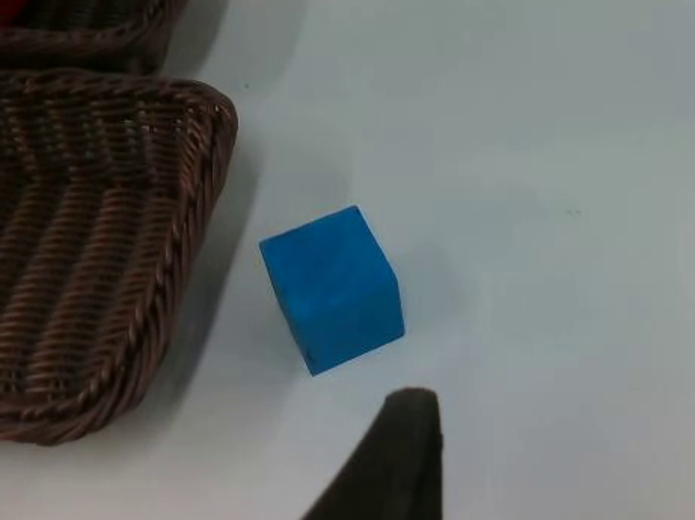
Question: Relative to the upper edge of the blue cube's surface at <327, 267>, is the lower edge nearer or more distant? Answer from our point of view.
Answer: nearer

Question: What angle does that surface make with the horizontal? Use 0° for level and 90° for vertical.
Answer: 0°

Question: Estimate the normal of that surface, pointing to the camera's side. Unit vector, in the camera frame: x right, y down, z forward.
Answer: (-0.12, -0.58, -0.81)

